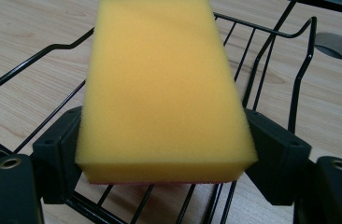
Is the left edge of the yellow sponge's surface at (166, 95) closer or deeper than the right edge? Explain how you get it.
Normal (right, down, forward): [0.15, -0.48, -0.87]
Result: closer

